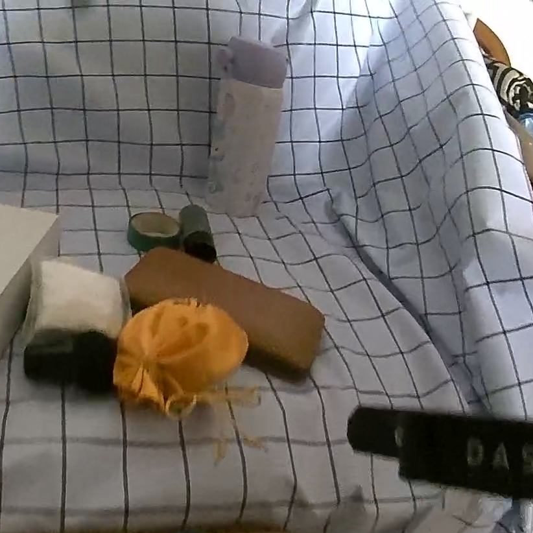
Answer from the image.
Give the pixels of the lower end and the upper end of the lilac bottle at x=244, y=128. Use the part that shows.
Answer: x=229, y=216 and x=256, y=40
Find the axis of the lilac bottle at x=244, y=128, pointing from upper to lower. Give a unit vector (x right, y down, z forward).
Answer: x=-0.27, y=0.82, z=0.50
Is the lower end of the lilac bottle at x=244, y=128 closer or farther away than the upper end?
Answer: farther away
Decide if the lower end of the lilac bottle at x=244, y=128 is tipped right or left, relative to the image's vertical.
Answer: left
